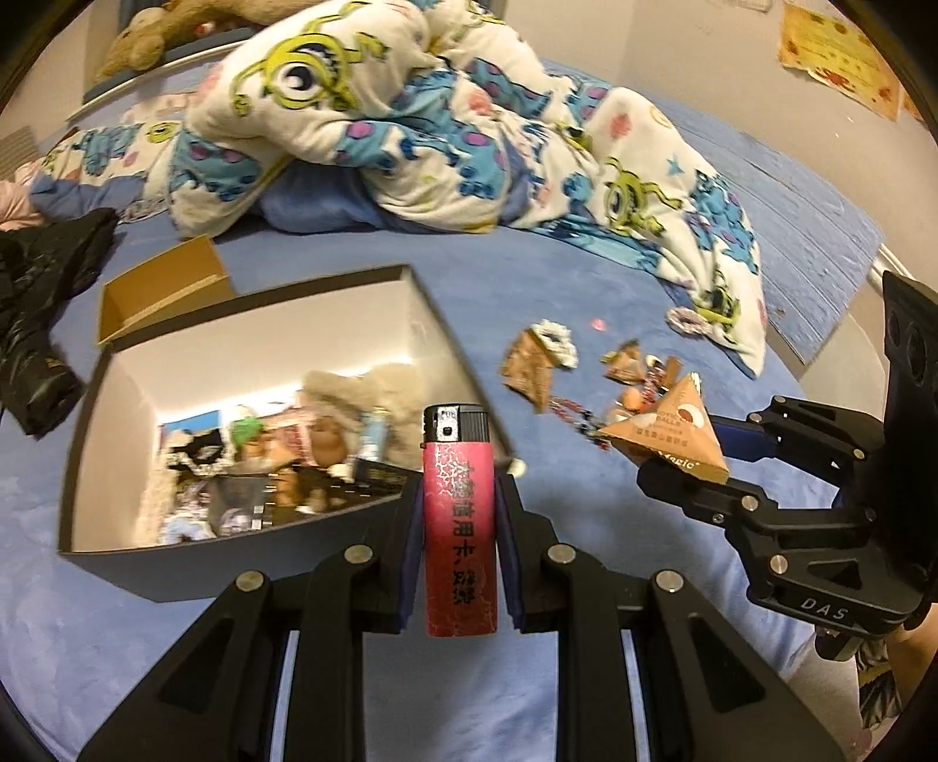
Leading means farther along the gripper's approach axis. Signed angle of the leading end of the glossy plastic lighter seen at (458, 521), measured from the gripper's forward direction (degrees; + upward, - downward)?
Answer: 57
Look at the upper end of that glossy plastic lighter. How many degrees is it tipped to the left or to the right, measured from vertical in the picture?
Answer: Left by 3°.
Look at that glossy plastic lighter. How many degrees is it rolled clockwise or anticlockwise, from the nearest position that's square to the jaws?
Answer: Anticlockwise by 4°.
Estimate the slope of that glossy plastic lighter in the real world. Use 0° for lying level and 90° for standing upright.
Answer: 22°.
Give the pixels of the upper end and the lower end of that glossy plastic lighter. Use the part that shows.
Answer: (452, 404) and (464, 636)
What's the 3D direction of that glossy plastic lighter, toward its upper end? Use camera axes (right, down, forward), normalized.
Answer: [-0.06, -0.94, 0.33]
